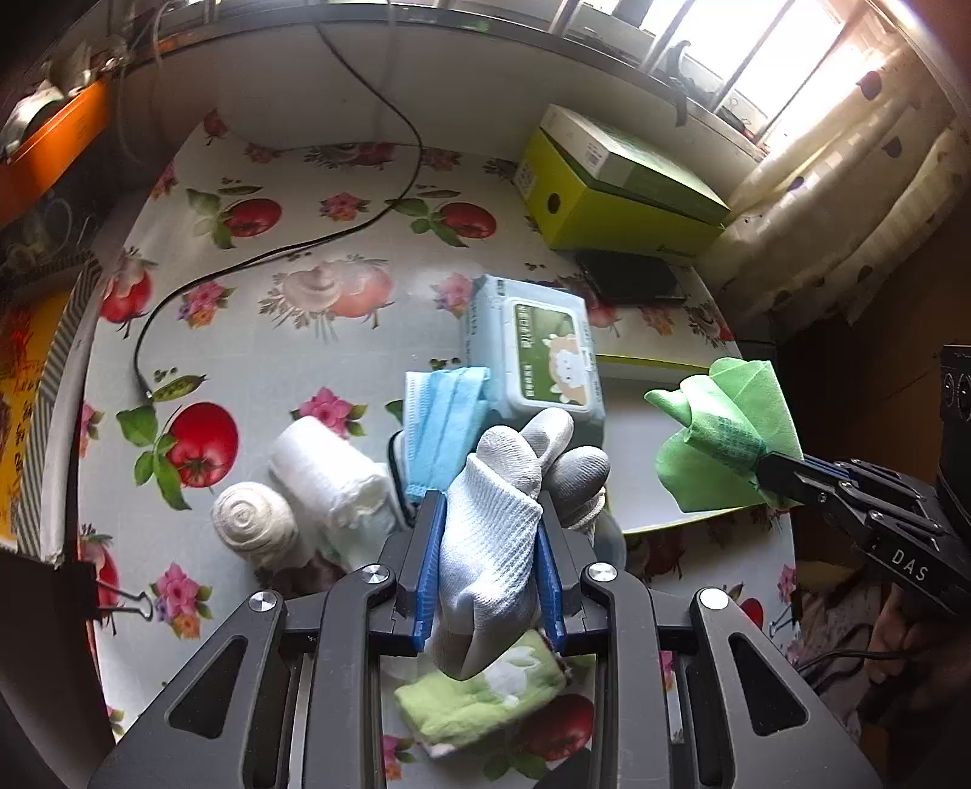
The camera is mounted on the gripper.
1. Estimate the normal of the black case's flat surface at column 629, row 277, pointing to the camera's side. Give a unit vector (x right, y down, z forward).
(0.27, -0.41, -0.87)
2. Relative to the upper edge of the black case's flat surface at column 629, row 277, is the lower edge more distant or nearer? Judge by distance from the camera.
nearer
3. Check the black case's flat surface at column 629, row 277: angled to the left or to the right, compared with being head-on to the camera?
to the right
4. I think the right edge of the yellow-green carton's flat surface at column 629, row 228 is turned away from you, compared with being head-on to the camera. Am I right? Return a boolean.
true
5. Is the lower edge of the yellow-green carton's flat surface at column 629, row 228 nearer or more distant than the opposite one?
more distant
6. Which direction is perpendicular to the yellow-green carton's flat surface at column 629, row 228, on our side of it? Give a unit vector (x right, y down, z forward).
(0.25, 0.90, -0.34)
